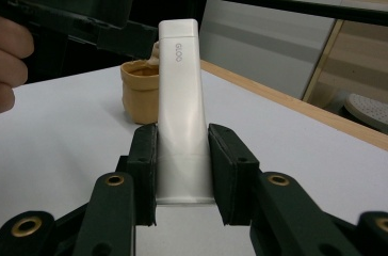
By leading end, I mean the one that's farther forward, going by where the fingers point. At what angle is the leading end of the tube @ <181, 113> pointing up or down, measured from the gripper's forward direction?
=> 50 deg up
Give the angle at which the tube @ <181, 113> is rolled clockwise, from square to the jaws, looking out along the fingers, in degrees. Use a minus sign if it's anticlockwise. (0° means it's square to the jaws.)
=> -1
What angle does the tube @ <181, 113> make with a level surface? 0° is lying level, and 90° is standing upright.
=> 33 deg
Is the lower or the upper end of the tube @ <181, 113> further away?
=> upper
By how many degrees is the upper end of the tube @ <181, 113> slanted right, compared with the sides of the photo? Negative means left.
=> -3
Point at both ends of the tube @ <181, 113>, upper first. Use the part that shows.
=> <177, 19> and <185, 204>
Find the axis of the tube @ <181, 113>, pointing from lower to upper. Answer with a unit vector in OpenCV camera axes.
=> x=-0.06, y=-0.93, z=0.37
